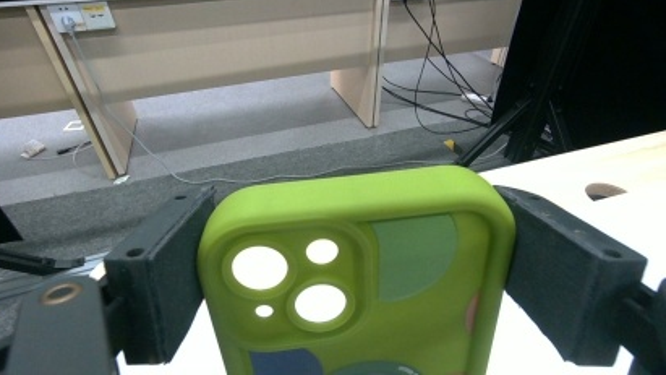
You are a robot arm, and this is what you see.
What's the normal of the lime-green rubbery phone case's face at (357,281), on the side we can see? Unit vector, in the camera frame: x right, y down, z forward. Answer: [0.08, 0.34, -0.94]
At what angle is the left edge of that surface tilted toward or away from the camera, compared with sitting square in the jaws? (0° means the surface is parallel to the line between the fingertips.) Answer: toward by 3°
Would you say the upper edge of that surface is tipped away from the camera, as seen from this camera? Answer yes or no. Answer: no
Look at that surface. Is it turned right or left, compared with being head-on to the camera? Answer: right
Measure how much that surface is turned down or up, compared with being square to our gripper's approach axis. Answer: down by 1°
